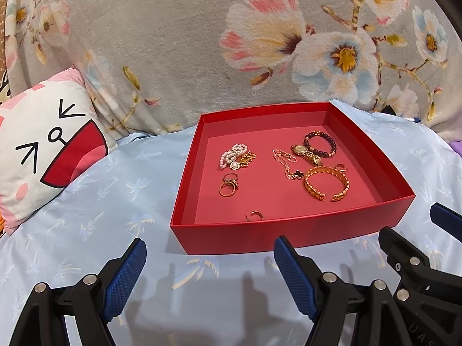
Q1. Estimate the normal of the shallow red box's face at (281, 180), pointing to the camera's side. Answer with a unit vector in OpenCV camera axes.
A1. x=-0.14, y=-0.77, z=-0.63

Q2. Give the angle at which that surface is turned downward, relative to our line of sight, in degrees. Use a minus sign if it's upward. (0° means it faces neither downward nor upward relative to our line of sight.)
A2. -48

